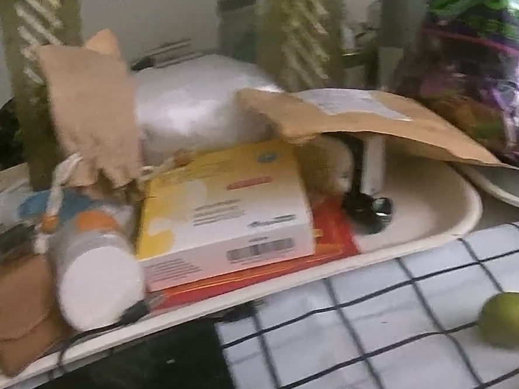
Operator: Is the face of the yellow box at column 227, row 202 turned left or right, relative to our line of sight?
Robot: left
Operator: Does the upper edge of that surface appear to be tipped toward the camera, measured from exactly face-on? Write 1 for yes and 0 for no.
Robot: 0
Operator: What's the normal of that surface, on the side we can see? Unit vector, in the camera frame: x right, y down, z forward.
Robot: (-0.14, -0.77, -0.62)
